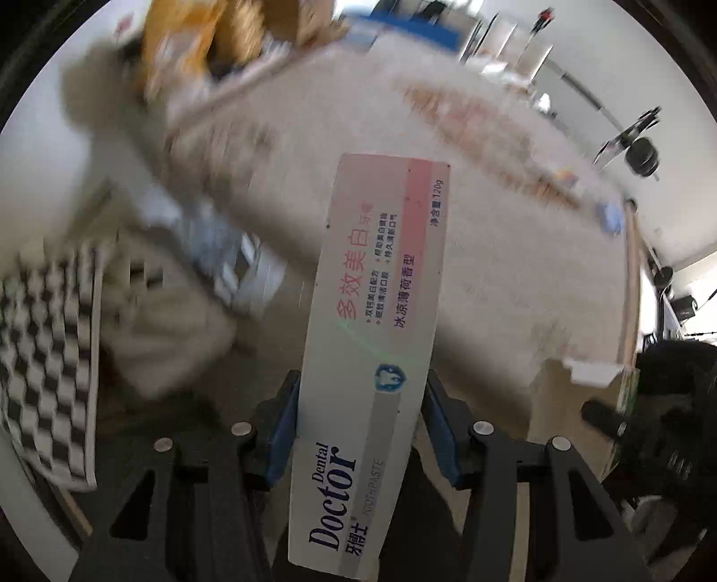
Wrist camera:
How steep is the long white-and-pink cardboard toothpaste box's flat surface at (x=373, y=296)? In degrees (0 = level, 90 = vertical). 21°
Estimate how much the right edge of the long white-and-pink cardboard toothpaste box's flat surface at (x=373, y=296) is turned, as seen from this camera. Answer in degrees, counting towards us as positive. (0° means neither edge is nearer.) 6
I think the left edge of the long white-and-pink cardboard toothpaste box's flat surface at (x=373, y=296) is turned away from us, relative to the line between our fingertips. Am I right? yes
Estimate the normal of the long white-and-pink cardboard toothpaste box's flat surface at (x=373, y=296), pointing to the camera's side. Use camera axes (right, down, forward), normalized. [-0.16, -0.08, -0.98]
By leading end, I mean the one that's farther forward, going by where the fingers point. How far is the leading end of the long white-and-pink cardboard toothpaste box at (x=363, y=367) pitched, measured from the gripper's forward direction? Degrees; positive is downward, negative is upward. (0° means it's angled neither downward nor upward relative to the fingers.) -72
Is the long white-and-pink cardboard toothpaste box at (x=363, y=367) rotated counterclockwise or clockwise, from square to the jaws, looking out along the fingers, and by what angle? CW by 8°
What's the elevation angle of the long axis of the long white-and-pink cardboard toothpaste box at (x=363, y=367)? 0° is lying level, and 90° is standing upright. 13°
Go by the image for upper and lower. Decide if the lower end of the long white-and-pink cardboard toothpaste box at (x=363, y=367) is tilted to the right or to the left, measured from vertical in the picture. left
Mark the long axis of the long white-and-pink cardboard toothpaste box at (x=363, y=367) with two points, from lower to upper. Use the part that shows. (x=330, y=575) and (x=391, y=154)
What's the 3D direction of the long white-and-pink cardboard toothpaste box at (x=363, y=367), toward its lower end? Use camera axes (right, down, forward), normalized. [-0.14, 0.99, -0.09]
